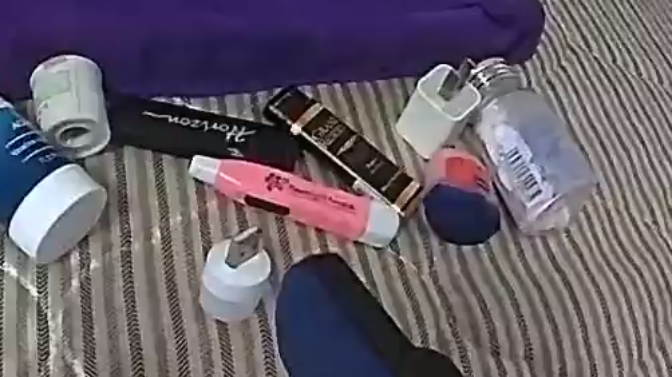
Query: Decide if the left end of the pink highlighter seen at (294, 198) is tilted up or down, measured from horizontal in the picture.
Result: up
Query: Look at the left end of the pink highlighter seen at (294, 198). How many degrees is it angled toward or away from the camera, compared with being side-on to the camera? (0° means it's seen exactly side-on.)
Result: toward by 7 deg
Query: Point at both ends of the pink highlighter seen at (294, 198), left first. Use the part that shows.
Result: (189, 164) and (397, 231)
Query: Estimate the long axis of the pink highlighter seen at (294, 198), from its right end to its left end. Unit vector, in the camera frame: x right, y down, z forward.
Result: (-0.94, -0.31, -0.16)
